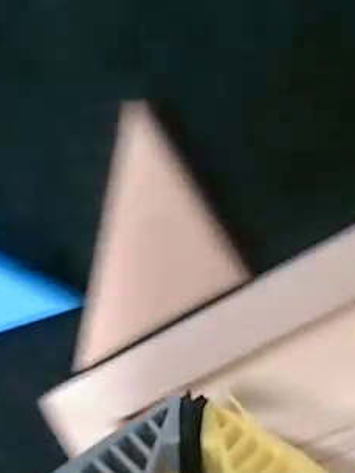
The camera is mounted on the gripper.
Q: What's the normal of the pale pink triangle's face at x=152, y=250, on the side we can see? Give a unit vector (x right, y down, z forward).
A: [-0.19, 0.09, -0.98]
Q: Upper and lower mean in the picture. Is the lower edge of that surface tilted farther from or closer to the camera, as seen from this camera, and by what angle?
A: 7° farther.
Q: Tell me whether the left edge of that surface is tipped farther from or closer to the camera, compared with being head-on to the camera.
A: Farther.
